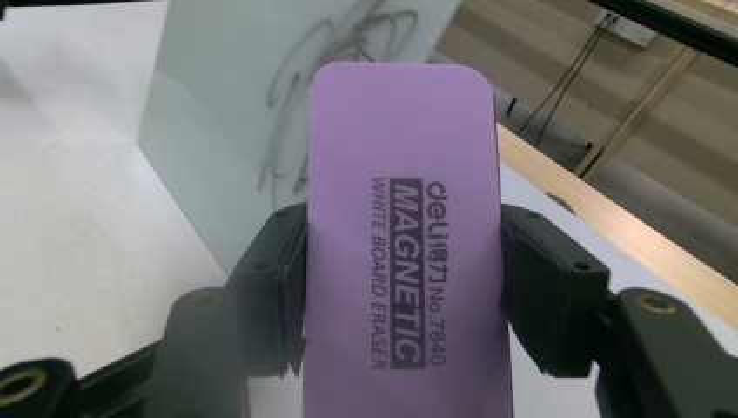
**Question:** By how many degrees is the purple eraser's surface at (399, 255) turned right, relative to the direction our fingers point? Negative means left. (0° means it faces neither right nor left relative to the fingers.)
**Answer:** 1

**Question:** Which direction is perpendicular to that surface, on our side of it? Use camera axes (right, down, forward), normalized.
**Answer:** (0.02, -0.15, -0.99)

